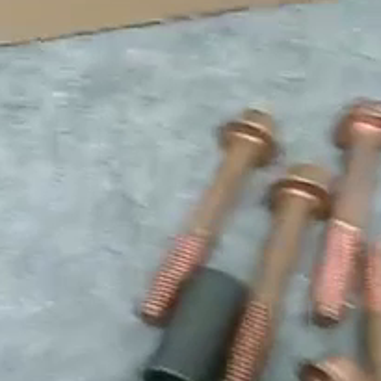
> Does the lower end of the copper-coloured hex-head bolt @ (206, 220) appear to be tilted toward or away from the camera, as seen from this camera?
toward the camera
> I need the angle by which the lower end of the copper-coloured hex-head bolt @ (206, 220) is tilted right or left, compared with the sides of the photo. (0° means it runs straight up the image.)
31° left
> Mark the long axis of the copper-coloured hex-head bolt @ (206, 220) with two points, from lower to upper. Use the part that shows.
(146, 320) and (268, 115)
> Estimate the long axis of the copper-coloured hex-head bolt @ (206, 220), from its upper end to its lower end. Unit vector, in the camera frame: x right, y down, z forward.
x=-0.43, y=0.72, z=-0.55
